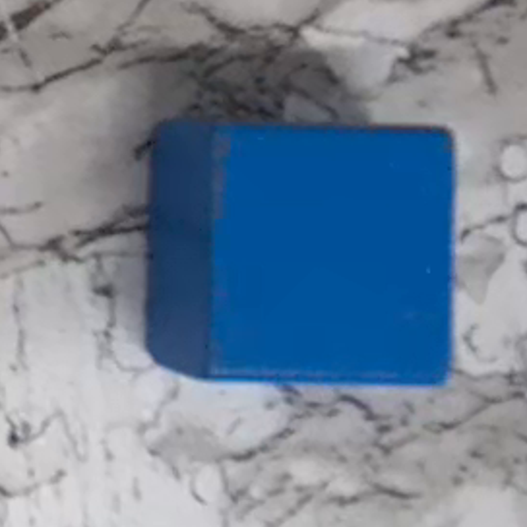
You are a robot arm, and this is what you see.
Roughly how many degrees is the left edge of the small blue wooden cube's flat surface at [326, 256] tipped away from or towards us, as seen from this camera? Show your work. Normal (right, down, forward): [0.50, 0.12, -0.86]
Result: Towards by 32 deg
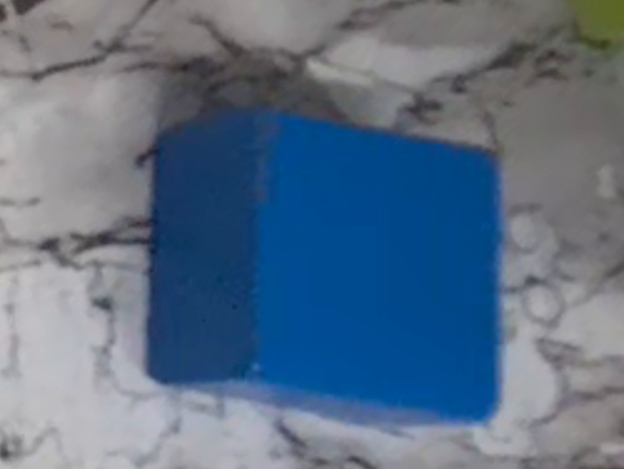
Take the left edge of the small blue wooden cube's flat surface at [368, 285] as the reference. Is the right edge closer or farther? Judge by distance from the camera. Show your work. Normal (right, down, forward): [0.68, -0.12, -0.73]
Result: Farther
